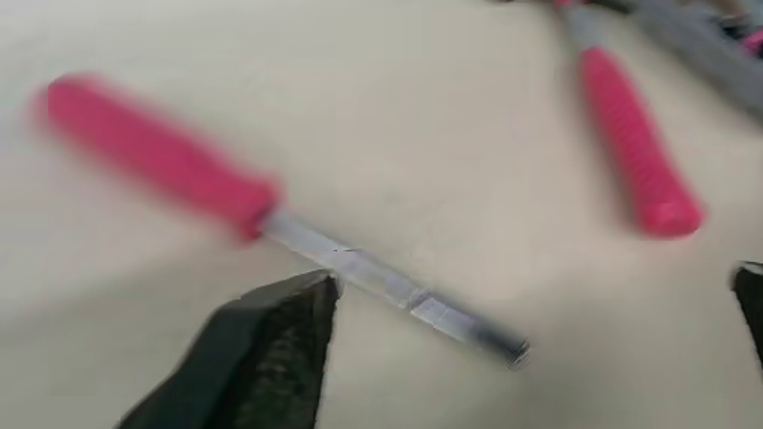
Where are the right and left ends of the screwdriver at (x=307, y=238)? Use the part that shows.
(x=522, y=361) and (x=46, y=88)
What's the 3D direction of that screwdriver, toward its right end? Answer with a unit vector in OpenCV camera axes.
[0.82, 0.45, -0.35]
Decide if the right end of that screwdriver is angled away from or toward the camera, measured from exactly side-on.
Toward.
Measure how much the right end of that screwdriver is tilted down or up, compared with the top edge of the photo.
Down by 30 deg.
